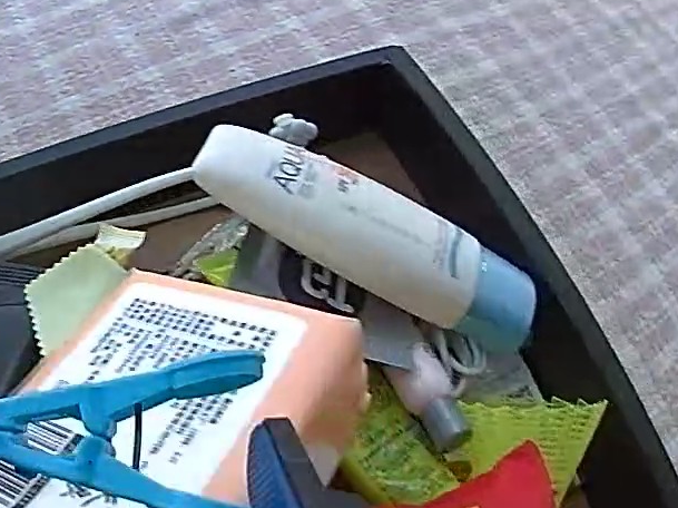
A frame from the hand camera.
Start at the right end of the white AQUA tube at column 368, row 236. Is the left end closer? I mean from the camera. Yes
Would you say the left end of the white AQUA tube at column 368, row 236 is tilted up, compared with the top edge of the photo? Yes
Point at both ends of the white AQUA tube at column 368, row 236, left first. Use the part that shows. column 201, row 149 and column 531, row 329
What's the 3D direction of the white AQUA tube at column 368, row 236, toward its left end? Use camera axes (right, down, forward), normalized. x=-0.88, y=-0.46, z=-0.13
